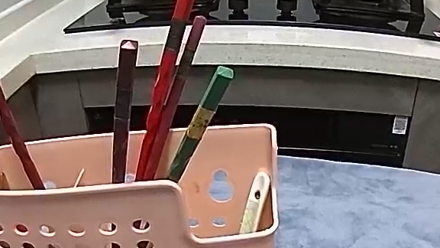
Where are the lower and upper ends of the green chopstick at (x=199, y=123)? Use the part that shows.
(x=171, y=179) and (x=228, y=67)

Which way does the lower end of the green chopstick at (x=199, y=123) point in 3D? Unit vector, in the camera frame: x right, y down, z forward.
(-0.37, 0.69, 0.62)

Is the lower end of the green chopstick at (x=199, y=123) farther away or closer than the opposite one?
farther away

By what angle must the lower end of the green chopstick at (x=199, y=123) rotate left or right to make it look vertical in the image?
turn it right by 27°

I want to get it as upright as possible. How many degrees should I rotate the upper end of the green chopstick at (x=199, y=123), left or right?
turn it left by 25°

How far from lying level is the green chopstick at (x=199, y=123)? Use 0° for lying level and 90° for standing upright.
61°

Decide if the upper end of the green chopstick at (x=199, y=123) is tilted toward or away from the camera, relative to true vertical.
toward

